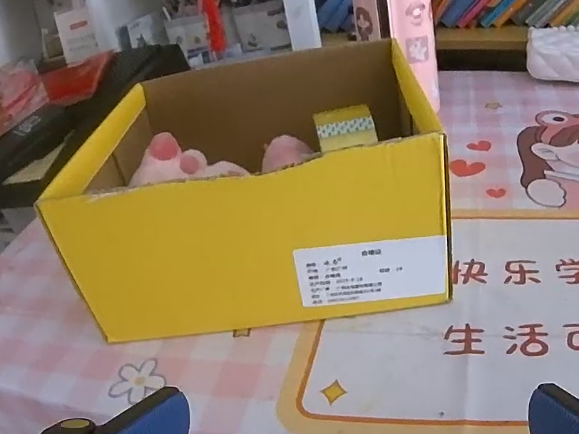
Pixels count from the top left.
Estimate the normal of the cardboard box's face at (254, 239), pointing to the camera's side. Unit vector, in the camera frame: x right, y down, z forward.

x=-0.04, y=0.54, z=-0.84

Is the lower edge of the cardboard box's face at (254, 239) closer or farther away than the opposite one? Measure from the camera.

Farther away.

